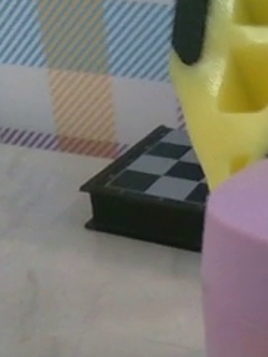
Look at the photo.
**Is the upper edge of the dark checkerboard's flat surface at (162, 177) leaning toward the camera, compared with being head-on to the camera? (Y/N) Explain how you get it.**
Normal (right, down, forward): x=-0.06, y=-0.90, z=-0.43
Result: N

